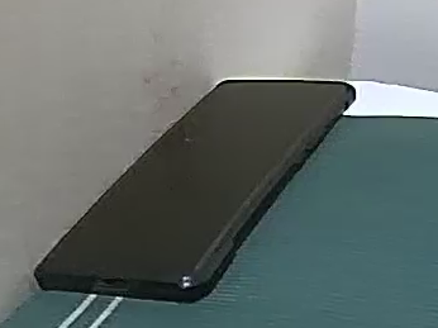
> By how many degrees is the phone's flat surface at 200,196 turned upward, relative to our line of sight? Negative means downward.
60
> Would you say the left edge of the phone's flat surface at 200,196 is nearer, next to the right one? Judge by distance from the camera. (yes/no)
no
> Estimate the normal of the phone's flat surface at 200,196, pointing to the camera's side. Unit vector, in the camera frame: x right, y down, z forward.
x=-0.17, y=-0.87, z=-0.47
